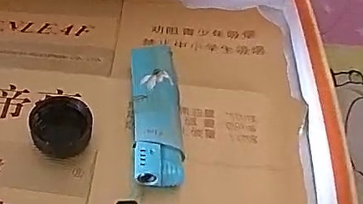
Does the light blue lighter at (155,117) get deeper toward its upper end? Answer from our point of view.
Yes
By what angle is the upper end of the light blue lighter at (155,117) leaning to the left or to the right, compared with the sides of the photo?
To the left by 4 degrees
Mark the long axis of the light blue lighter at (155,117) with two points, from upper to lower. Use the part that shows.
(150,45) and (159,189)
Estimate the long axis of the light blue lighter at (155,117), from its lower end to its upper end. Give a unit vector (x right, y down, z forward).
(-0.09, -0.76, 0.64)
